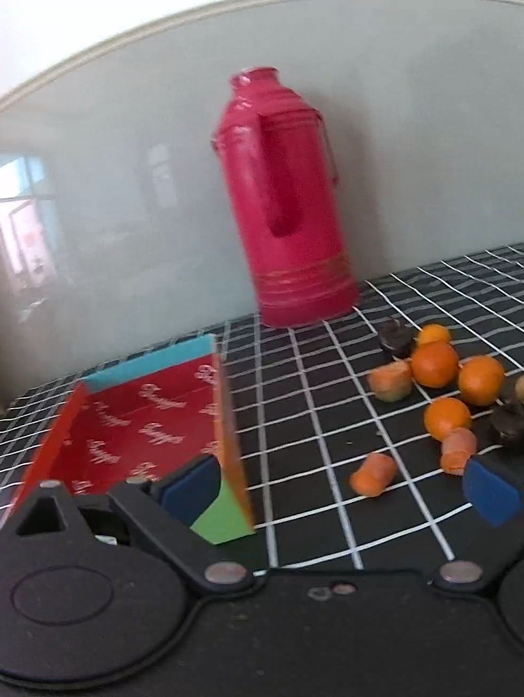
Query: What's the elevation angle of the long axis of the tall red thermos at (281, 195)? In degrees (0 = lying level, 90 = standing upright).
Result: 87°.
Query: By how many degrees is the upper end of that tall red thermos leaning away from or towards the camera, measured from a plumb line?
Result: Towards the camera by 1°.
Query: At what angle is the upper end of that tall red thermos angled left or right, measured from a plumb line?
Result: Right by 3°.
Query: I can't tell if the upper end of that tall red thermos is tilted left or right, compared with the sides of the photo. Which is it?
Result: Left.
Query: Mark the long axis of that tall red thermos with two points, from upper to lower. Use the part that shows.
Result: (258, 67) and (308, 326)
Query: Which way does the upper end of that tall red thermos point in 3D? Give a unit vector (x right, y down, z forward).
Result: [-0.25, -0.89, -0.38]
